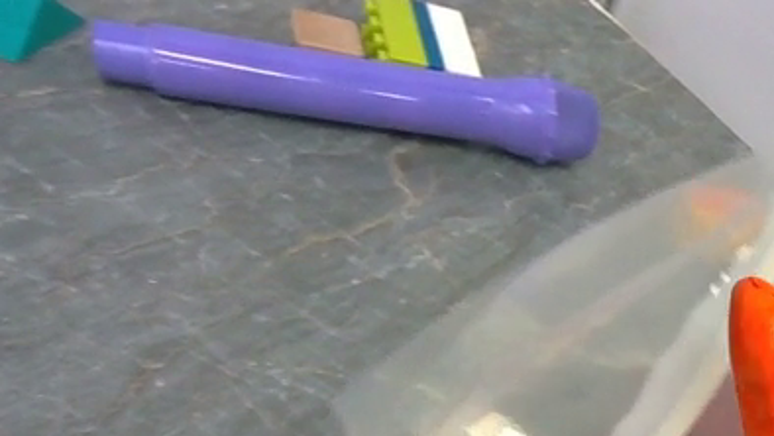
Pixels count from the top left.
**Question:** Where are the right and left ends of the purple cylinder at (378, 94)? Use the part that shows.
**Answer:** (598, 128) and (92, 48)

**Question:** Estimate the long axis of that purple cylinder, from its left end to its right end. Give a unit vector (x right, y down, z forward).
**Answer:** [1.00, 0.03, 0.08]

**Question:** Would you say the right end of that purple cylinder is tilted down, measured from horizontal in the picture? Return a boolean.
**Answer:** true

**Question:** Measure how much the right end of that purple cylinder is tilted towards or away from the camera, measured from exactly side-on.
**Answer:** away by 5 deg

